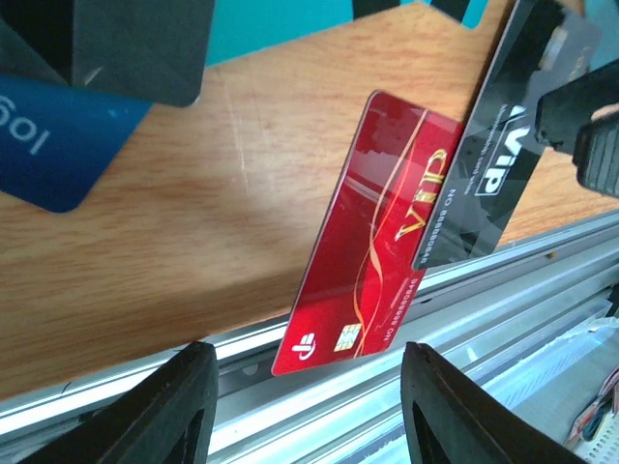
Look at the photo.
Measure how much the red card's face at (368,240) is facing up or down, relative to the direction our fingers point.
Down by 6°.

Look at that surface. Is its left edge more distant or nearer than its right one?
Nearer.

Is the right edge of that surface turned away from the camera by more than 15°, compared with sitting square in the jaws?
Yes.

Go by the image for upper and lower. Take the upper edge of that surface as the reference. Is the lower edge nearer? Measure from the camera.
No.

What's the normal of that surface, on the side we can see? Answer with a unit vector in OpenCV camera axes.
[0.53, 0.46, -0.71]

